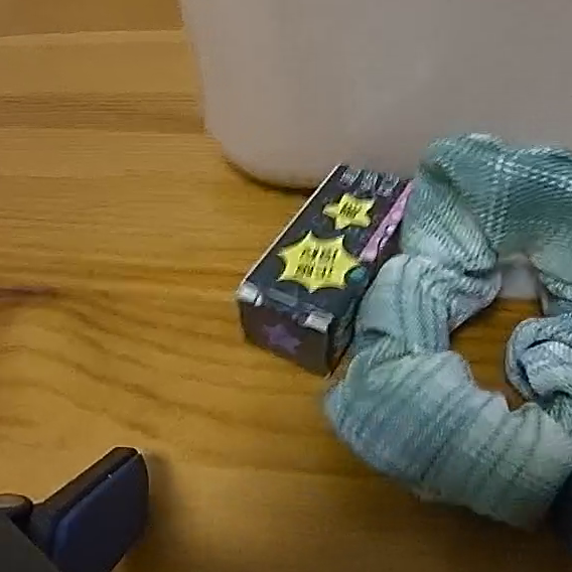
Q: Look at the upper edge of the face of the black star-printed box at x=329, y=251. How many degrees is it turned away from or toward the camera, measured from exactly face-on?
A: away from the camera by 45 degrees
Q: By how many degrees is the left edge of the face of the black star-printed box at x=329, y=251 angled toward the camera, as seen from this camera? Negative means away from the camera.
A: -4
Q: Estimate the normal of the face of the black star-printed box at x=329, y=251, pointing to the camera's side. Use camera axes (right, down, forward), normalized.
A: (-0.10, -0.68, -0.73)
